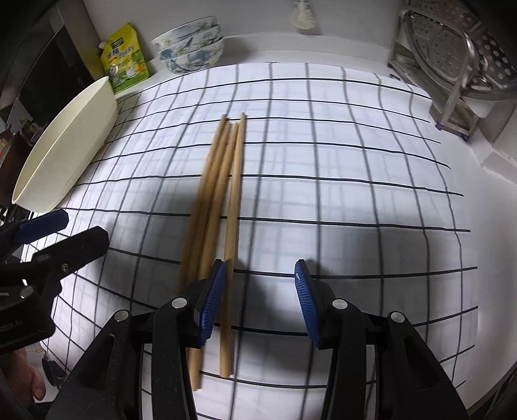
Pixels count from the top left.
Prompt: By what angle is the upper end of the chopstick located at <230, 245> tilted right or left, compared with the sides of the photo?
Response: right by 4 degrees

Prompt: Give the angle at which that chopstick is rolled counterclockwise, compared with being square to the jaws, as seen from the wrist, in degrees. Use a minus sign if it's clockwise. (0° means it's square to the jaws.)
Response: -2

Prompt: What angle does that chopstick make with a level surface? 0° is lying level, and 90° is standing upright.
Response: 0 degrees

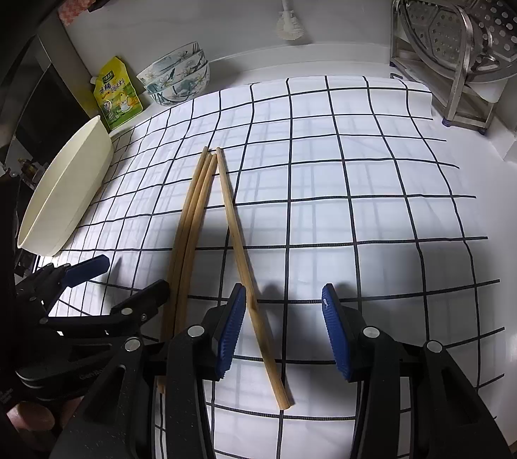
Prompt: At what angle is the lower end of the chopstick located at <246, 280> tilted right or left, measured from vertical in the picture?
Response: right by 14 degrees

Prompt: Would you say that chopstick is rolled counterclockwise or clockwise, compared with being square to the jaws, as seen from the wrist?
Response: counterclockwise

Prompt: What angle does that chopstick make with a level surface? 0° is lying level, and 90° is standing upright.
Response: 0 degrees

